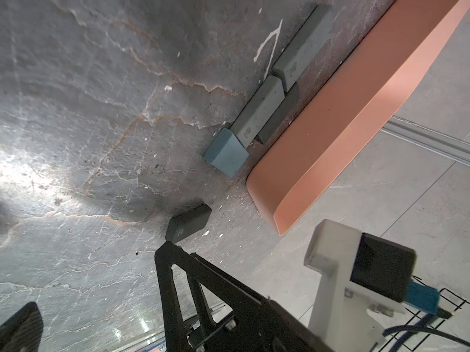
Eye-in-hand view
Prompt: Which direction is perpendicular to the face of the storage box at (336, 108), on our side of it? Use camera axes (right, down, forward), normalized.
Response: x=-0.33, y=-0.43, z=-0.84

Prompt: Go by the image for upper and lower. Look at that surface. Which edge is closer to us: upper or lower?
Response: the lower edge

